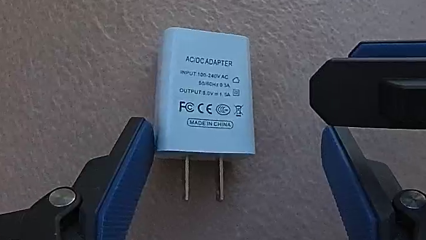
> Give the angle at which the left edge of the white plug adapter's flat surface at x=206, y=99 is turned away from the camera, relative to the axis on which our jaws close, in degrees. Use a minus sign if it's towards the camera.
-19
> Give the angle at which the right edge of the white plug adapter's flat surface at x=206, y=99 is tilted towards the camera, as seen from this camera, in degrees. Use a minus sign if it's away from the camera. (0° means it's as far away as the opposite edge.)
-16
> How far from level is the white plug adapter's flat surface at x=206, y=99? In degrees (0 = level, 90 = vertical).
3°
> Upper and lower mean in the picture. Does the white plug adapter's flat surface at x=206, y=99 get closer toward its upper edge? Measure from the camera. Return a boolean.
False
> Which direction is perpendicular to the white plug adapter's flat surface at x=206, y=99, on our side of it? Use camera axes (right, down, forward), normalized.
(0.29, -0.23, -0.93)
